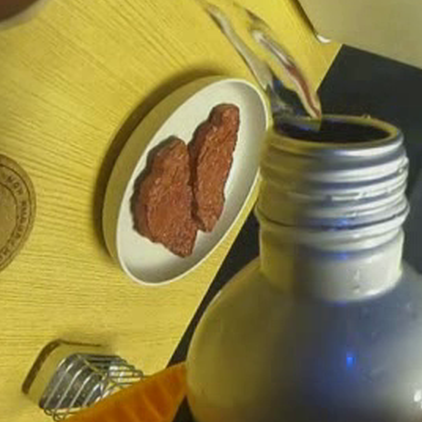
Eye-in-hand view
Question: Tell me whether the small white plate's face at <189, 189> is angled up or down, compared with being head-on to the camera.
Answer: down

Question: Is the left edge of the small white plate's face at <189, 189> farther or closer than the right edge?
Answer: closer

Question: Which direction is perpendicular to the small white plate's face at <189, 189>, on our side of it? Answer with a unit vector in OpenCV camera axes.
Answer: x=0.83, y=0.34, z=-0.45

